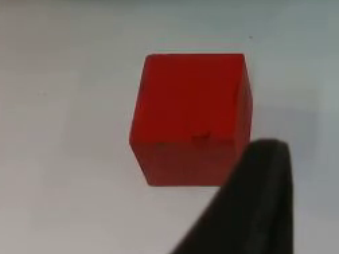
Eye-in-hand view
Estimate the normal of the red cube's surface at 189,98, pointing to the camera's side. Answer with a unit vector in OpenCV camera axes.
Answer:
x=-0.19, y=-0.48, z=-0.86
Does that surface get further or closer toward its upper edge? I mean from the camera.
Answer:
Further.
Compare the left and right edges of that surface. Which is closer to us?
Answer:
The right edge.
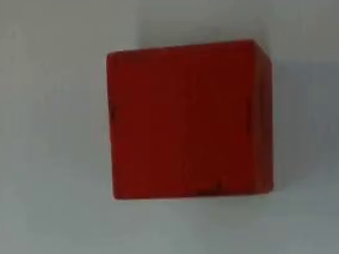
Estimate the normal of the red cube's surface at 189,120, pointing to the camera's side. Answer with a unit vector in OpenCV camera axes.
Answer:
x=-0.26, y=-0.07, z=-0.96
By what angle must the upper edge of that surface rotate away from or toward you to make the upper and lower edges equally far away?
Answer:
Turn it 5° toward me.
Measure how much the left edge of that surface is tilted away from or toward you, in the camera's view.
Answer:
13° away from me.
